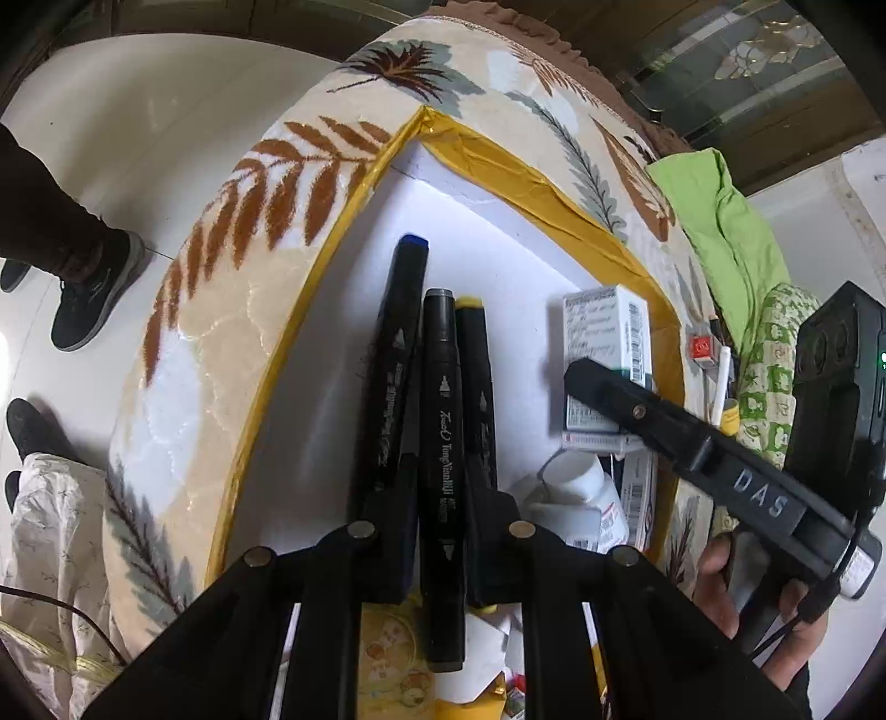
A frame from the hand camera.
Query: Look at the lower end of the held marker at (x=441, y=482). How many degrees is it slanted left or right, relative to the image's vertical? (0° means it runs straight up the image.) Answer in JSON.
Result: {"direction": "none", "degrees": 0}
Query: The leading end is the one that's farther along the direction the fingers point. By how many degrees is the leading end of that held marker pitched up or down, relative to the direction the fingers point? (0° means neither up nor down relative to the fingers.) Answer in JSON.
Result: {"direction": "up", "degrees": 57}
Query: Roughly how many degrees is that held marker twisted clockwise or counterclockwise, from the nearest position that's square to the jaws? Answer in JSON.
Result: {"direction": "counterclockwise", "degrees": 1}
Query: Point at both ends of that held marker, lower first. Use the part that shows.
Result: (x=442, y=672) and (x=440, y=288)
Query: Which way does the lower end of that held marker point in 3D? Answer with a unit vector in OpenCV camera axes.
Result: (0.01, 0.94, -0.34)
